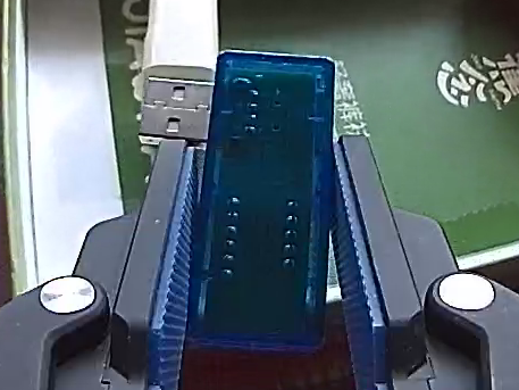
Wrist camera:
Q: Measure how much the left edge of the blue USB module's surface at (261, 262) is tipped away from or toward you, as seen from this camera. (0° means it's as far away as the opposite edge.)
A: 6° toward
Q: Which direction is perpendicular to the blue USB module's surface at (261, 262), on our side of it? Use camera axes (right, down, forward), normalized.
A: x=0.09, y=-0.14, z=-0.99
